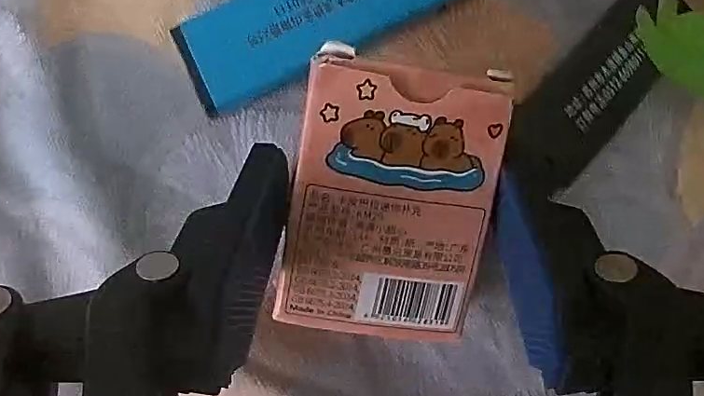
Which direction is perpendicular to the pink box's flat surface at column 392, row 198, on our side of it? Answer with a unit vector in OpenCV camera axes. (0.06, 0.17, -0.98)
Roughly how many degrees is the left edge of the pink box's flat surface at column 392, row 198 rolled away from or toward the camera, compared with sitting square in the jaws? 6° toward the camera
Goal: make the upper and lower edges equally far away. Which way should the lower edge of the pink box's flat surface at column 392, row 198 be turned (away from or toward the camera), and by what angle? turn it 10° toward the camera
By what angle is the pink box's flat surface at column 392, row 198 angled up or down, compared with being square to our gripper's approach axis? 24° up
